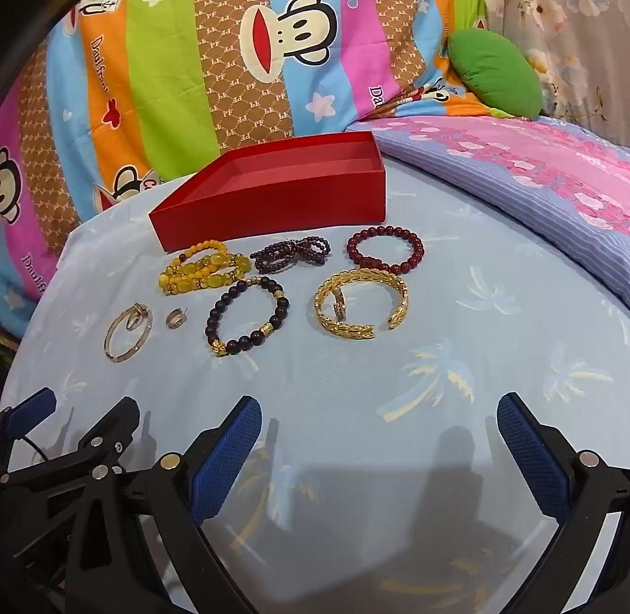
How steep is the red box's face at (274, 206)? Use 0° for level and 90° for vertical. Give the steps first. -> Normal (right, down, forward): [-0.07, 0.71, -0.70]
Up: [-0.18, -0.72, -0.67]
Result: 88°
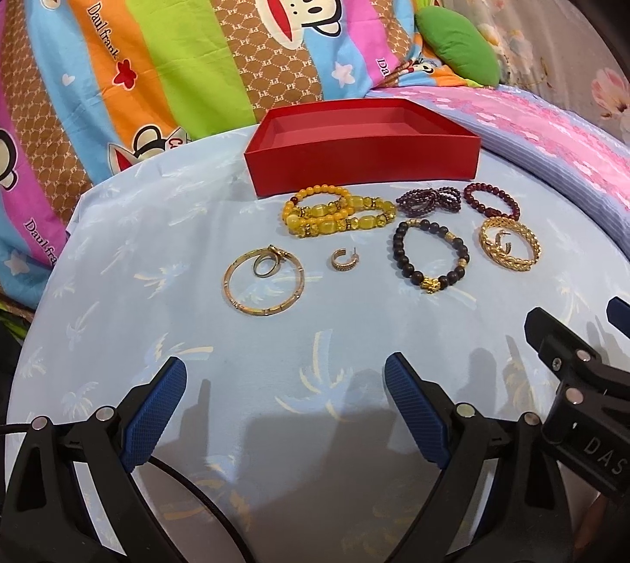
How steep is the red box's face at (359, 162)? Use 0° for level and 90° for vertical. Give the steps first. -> Normal (right, down, forward): [0.04, 0.75, -0.65]
Up: [-0.11, -0.67, -0.74]
Result: 89°
